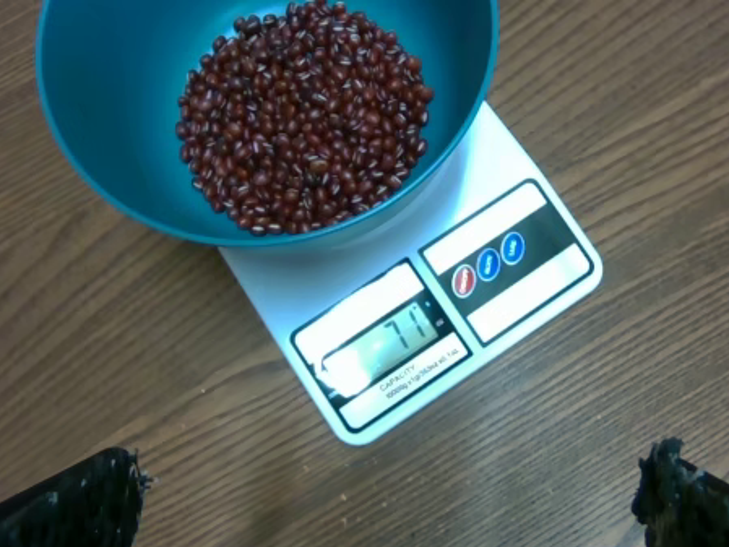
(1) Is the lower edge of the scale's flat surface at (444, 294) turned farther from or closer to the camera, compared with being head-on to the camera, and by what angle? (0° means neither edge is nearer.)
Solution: 7 deg closer.
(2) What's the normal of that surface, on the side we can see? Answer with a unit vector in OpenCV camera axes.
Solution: x=-0.04, y=-0.15, z=-0.99
